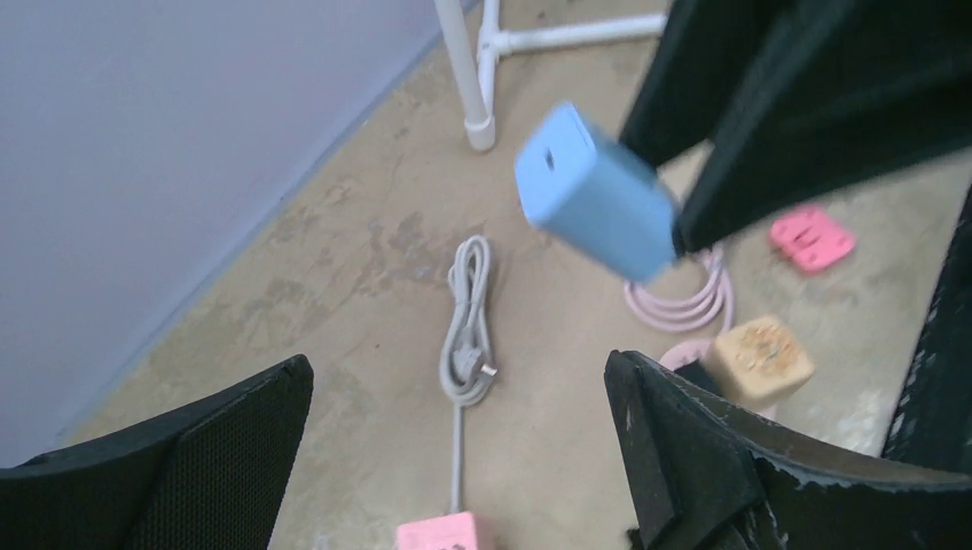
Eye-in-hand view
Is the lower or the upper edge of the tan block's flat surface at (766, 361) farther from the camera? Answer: upper
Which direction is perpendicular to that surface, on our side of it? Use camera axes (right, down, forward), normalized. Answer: x=-0.19, y=-0.52, z=-0.83
